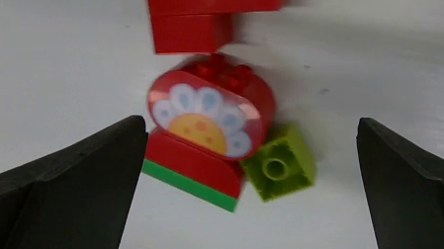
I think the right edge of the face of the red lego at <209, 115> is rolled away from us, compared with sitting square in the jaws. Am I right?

No.

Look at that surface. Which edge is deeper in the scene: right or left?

Left.

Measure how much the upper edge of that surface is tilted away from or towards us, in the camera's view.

24 degrees towards.

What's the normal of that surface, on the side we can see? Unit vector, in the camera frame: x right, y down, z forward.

[-0.30, 0.41, -0.86]

